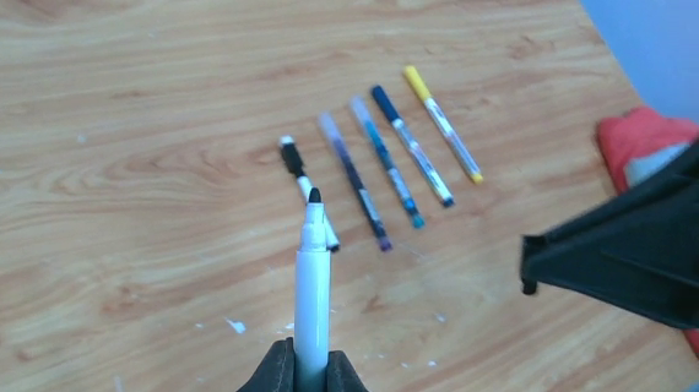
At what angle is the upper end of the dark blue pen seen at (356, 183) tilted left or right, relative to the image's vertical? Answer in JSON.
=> {"direction": "left", "degrees": 26}
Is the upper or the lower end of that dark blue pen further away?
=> upper
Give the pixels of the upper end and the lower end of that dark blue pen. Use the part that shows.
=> (322, 113) and (389, 249)
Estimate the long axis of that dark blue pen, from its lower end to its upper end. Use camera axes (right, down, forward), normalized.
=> [-0.42, -0.85, 0.32]
